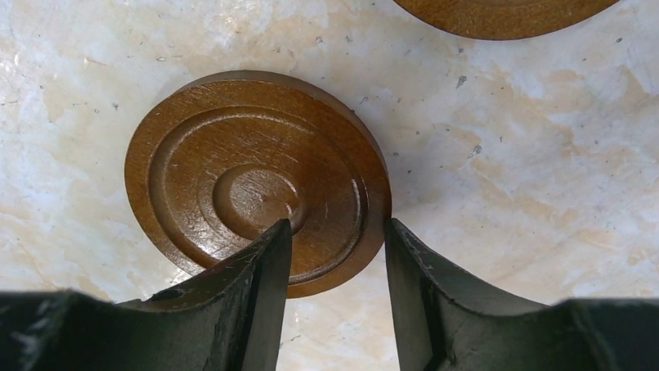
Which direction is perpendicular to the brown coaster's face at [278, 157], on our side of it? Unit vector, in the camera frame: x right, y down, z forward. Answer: (-0.11, 0.52, -0.85)
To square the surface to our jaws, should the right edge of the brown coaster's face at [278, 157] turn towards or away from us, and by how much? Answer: turn it 4 degrees away from us
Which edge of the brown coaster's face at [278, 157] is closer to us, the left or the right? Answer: right
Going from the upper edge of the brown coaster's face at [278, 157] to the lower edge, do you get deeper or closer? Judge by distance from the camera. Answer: deeper
